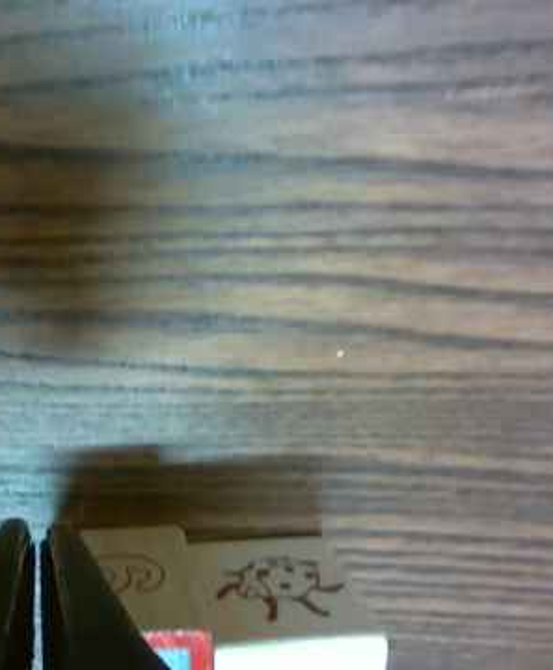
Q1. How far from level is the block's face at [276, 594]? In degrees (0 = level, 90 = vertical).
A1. 90°.

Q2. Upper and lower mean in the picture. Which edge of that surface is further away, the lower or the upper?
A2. The upper edge.

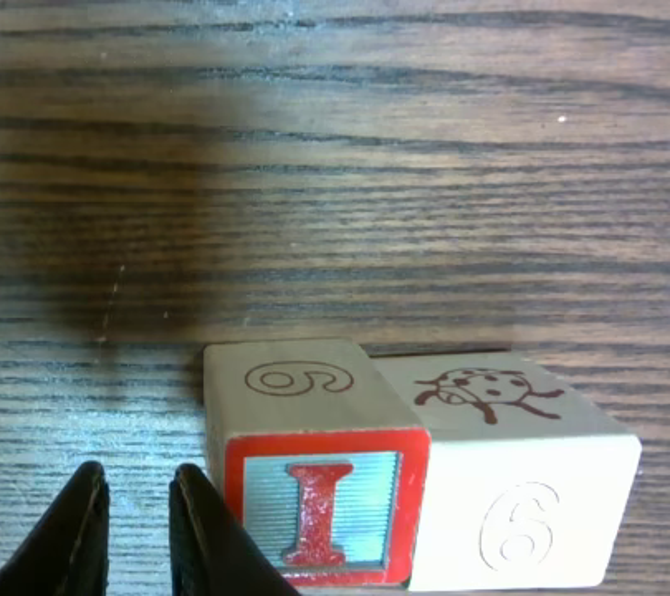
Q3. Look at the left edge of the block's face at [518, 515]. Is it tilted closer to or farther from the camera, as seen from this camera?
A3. Closer to the camera.

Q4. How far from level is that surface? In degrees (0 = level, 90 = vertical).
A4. 2°.

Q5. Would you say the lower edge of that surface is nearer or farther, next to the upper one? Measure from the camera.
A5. Farther.

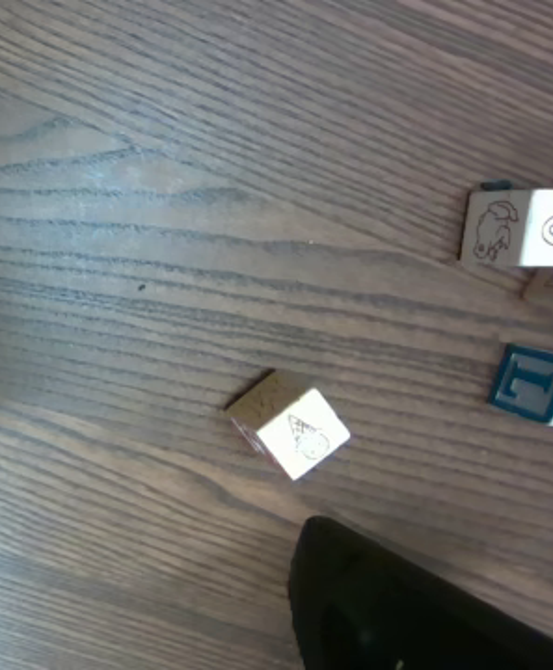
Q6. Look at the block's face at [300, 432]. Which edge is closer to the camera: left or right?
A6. The left edge.

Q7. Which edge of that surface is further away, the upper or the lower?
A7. The lower edge.

